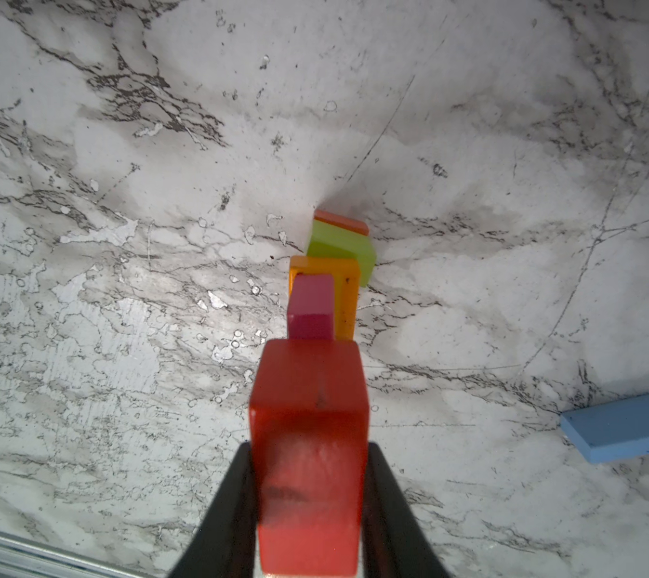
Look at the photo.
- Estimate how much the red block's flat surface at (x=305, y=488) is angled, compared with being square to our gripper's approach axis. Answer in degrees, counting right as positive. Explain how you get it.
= Normal (right, down, forward): [0.00, 0.32, -0.95]
Fingers: [-0.04, -0.48, 0.88]
Result: -3
